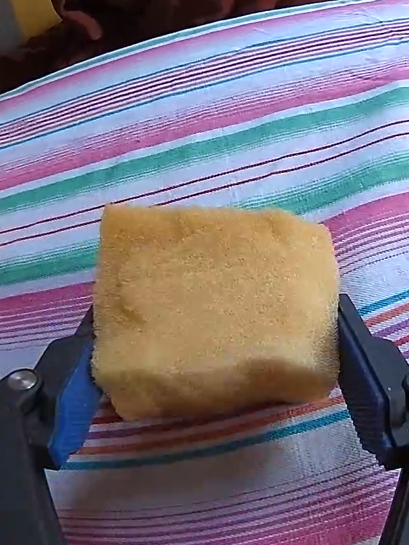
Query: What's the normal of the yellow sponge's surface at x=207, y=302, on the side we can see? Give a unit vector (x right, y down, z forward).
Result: [-0.05, -0.54, -0.84]
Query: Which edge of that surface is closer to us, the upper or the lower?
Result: Lower.
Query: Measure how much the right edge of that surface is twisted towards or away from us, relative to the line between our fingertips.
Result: 1 degree towards.
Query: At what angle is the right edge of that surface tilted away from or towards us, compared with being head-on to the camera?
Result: 3 degrees towards.
